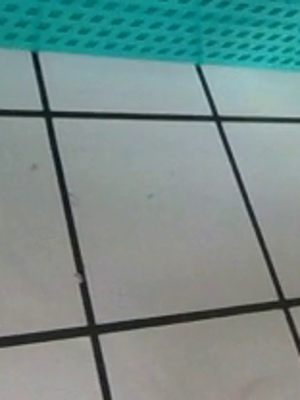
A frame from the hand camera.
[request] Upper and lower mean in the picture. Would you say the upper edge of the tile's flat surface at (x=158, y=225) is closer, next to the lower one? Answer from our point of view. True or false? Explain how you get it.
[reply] Normal (right, down, forward): (0.45, -0.45, -0.77)
Result: False.
